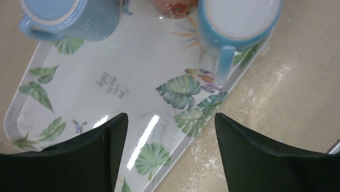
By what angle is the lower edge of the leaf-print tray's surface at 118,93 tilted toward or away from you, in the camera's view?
7 degrees away from me
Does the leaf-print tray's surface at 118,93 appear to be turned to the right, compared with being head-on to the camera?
no
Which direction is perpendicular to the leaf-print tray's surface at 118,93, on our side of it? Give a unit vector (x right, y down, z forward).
(-0.18, 0.12, -0.98)
